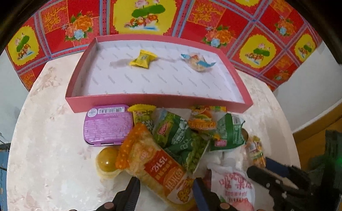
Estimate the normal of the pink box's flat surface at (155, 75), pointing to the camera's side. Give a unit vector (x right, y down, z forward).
x=0.26, y=-0.57, z=-0.78
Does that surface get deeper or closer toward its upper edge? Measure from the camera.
Deeper
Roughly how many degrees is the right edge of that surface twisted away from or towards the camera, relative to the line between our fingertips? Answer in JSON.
{"direction": "away", "degrees": 12}
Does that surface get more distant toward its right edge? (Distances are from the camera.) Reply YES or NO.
YES
